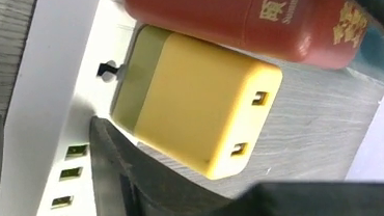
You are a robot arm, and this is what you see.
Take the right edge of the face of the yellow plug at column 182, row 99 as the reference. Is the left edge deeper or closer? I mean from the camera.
deeper
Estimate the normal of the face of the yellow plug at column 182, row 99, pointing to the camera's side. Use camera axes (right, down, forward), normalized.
[-0.42, 0.07, -0.90]
